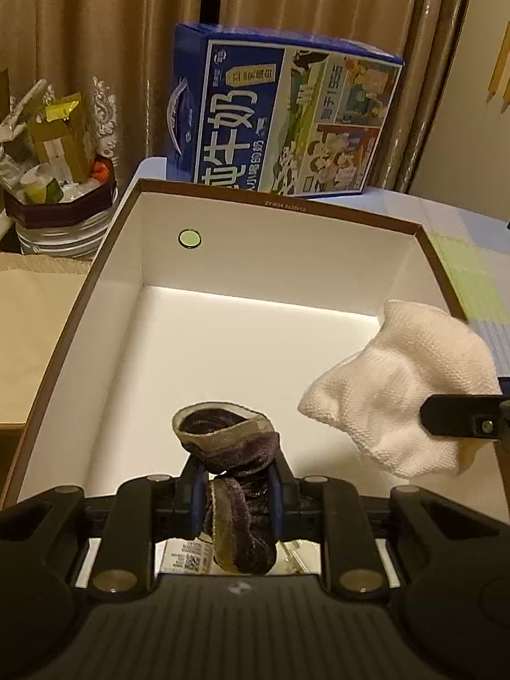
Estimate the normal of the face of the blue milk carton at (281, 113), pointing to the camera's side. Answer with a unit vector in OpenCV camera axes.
x=0.44, y=0.73, z=-0.53

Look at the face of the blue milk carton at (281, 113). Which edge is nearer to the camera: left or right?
The left edge

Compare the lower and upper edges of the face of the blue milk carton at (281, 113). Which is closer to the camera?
The upper edge

